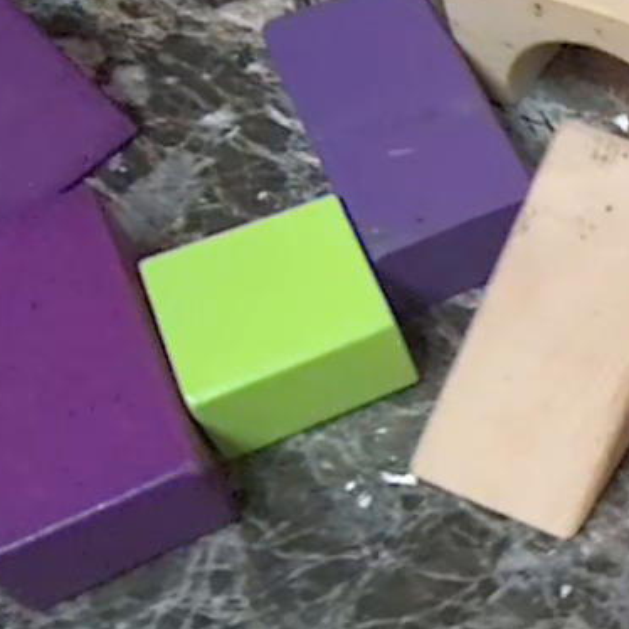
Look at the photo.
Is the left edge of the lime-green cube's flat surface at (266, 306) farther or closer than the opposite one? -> Farther
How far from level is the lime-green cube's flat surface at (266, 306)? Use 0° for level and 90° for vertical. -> 2 deg
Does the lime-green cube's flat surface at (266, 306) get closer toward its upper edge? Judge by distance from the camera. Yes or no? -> No
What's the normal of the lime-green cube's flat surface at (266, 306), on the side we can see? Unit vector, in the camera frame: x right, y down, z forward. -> [-0.32, -0.60, -0.74]
